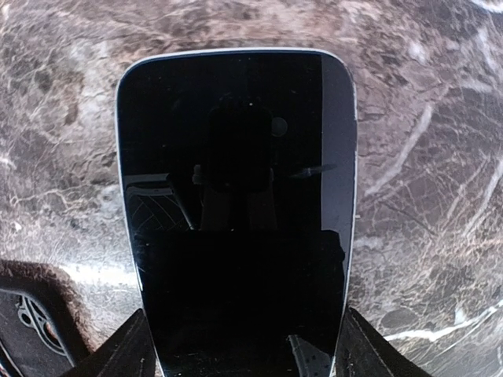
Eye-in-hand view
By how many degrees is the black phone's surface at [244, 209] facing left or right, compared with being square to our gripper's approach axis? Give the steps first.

Normal (right, down, forward): (0.04, 0.17, -0.98)
Fingers: (-0.02, -0.43, 0.90)
Result: Right by 1°

